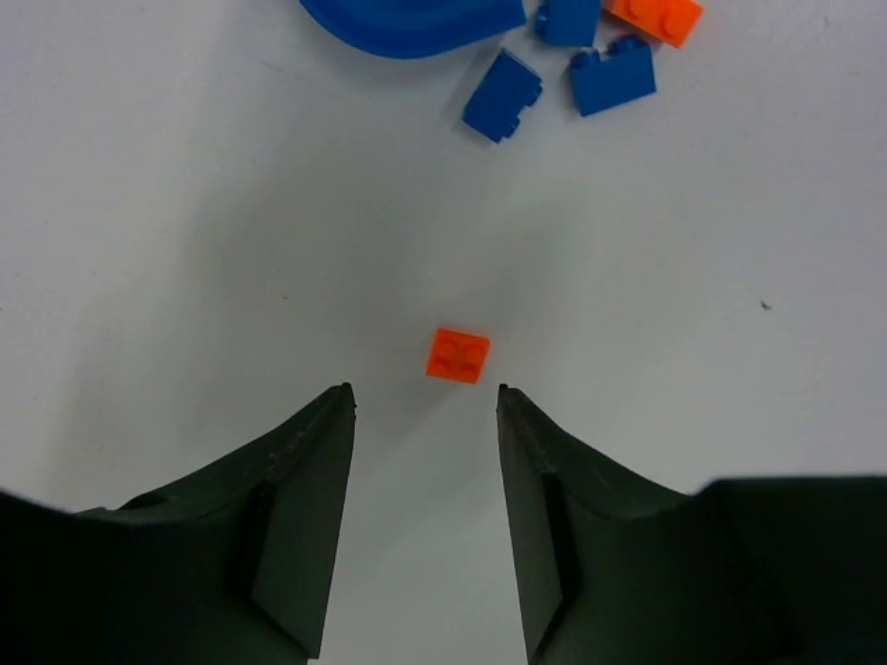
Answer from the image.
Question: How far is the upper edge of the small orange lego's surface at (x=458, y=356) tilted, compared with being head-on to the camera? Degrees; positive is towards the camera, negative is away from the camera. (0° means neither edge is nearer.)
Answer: 35

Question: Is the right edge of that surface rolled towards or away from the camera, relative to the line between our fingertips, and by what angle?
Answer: towards the camera by 3°

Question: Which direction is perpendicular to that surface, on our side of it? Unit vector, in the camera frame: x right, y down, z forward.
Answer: x=-0.05, y=0.53, z=-0.85

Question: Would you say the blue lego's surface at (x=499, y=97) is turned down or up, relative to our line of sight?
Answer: down

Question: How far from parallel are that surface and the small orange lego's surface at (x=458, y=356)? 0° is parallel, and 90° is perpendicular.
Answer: 4°

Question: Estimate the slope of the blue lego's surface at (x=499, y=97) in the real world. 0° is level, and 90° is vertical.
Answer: 3°

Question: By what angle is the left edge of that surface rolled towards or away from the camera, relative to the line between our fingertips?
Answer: away from the camera by 5°

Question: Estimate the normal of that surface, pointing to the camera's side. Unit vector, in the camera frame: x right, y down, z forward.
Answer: x=-0.09, y=0.57, z=-0.82

